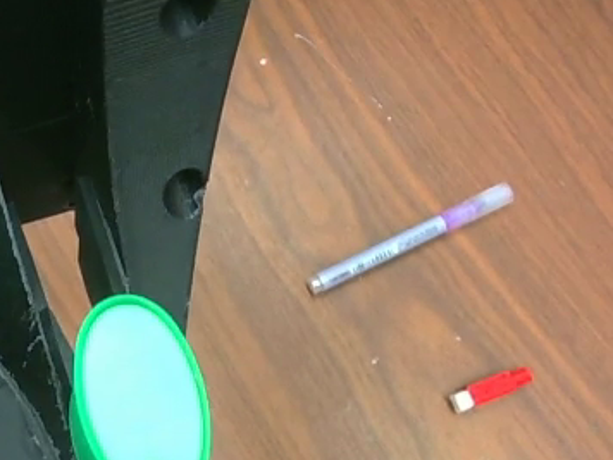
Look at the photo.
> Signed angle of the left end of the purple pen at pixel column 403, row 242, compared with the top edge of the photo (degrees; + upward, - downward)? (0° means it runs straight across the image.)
-26
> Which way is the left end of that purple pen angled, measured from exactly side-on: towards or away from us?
towards
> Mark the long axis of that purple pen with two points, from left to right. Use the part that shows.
column 309, row 288 and column 511, row 190
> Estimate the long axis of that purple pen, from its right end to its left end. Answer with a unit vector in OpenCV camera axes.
x=-0.88, y=0.42, z=-0.23
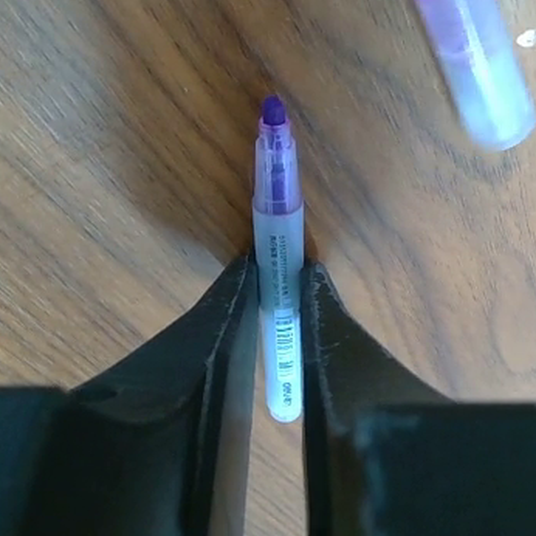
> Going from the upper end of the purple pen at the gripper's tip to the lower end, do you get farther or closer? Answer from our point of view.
farther
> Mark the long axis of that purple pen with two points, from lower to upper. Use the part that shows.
column 281, row 421 and column 276, row 96
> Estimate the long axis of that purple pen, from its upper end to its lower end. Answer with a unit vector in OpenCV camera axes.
x=0.03, y=0.73, z=0.68
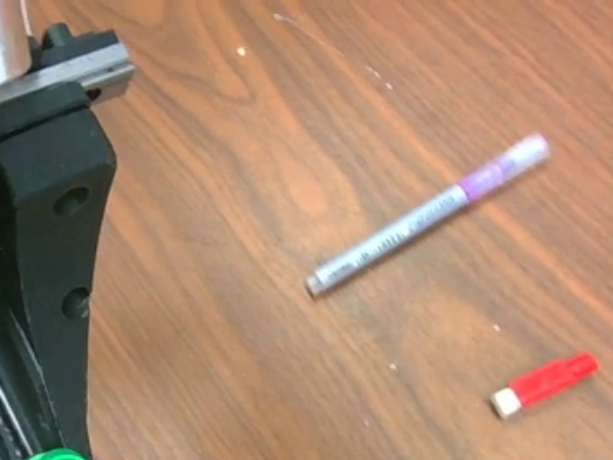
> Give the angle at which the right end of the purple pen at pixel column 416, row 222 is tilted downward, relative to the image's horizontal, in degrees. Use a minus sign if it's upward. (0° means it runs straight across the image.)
-32
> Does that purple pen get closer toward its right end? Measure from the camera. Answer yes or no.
no
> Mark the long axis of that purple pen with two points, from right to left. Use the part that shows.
column 546, row 142 and column 308, row 290
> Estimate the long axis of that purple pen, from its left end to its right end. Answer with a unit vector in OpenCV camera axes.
x=0.84, y=-0.53, z=0.14
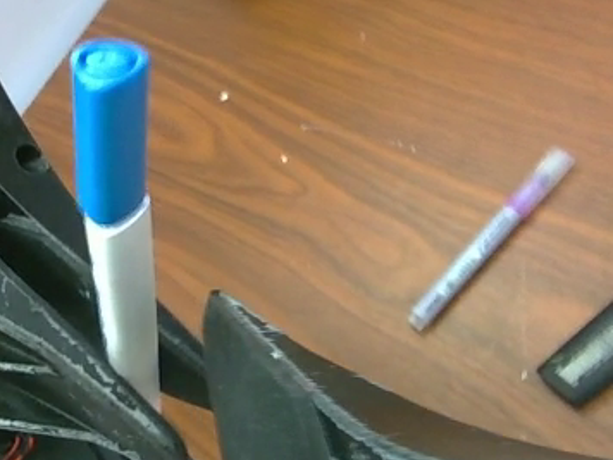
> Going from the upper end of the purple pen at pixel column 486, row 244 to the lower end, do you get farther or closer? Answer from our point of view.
closer
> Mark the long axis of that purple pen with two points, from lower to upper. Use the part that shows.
column 411, row 326 and column 568, row 154
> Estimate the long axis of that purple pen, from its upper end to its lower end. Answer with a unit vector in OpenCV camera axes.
x=-0.64, y=0.76, z=-0.09
